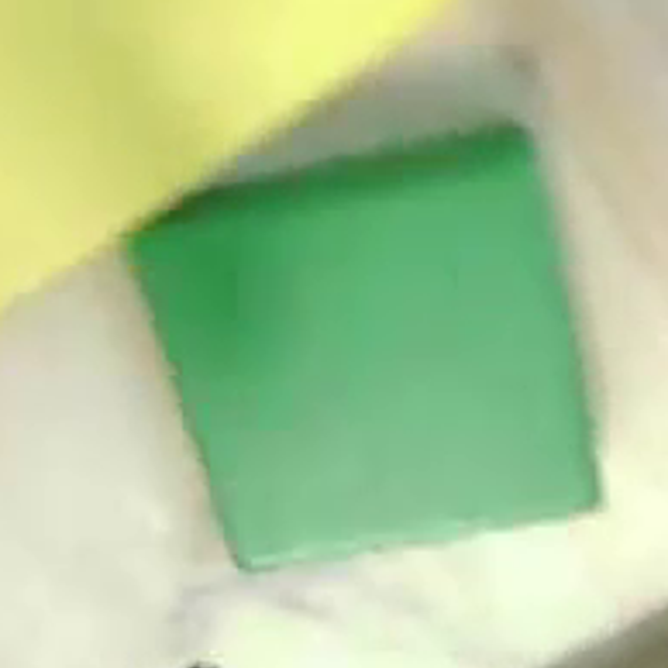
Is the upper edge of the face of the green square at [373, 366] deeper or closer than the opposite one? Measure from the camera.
closer
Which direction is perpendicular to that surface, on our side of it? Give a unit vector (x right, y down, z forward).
[-0.04, 0.42, -0.91]
